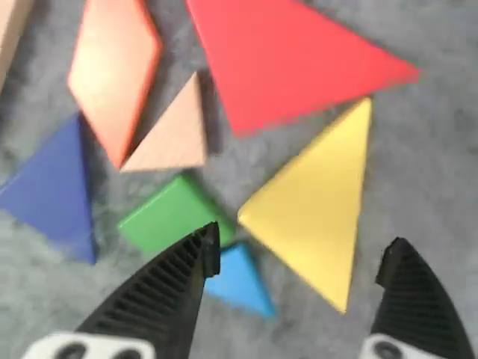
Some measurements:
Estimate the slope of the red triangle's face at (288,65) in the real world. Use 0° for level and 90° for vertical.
1°
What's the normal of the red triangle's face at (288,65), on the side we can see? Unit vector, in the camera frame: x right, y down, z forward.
[-0.03, 0.35, -0.94]
